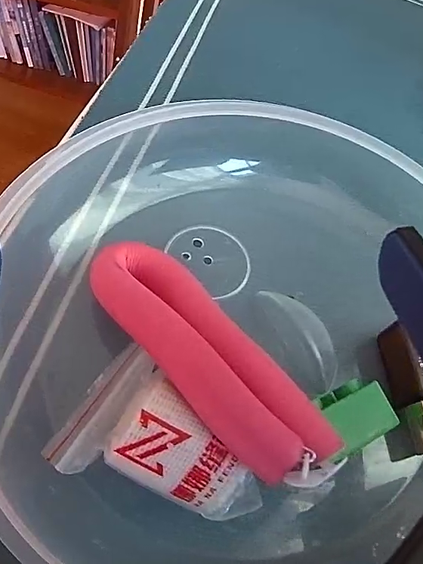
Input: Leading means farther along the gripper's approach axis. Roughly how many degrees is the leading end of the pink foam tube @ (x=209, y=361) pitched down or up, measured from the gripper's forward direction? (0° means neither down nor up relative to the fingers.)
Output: Up by 10 degrees.
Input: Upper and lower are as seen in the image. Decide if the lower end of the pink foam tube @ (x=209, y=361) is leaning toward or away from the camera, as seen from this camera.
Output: Toward.
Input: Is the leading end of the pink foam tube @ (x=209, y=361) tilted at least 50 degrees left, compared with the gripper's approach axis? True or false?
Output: False.
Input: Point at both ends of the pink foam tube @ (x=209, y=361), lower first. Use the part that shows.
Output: (x=315, y=470) and (x=112, y=242)
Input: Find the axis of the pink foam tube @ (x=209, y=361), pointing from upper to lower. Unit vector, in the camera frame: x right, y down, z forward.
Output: [0.58, 0.62, -0.53]
